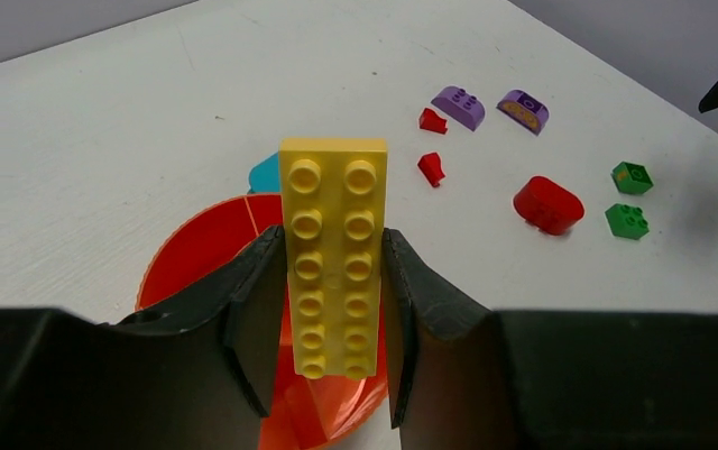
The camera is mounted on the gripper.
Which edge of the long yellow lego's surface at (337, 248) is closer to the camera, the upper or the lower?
upper
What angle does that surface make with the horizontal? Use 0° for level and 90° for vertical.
62 degrees
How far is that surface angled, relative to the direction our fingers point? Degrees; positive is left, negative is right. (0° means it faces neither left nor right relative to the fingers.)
-2
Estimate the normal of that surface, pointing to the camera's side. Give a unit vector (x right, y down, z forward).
(0.03, 0.49, -0.87)
